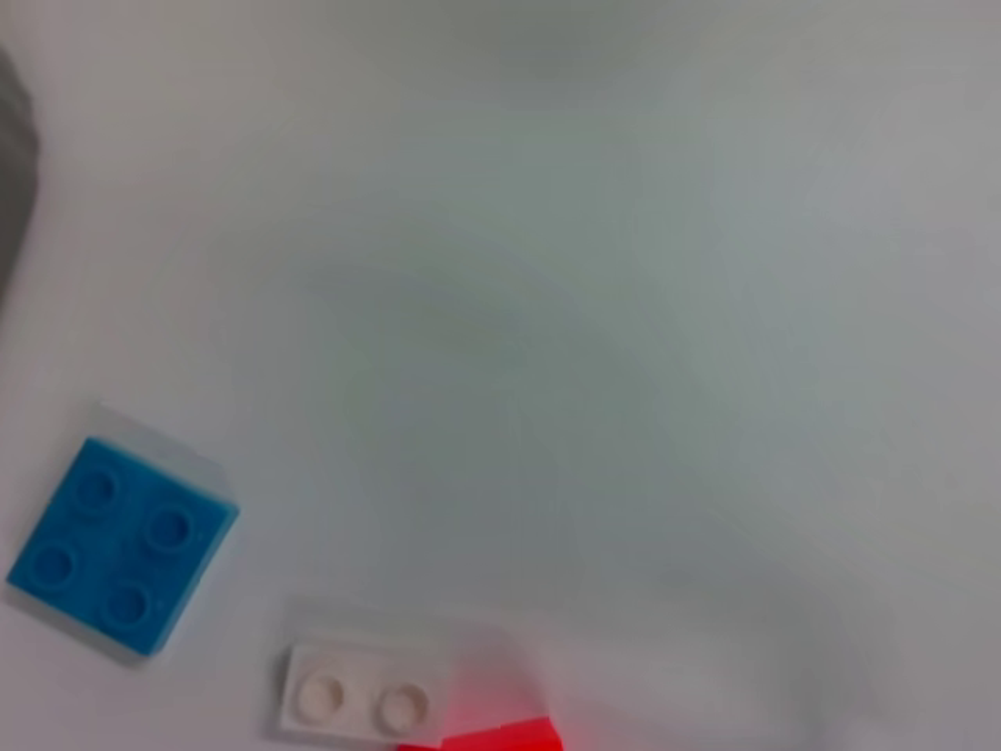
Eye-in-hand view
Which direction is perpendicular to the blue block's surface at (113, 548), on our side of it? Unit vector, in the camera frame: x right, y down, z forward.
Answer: (0.05, -0.12, -0.99)
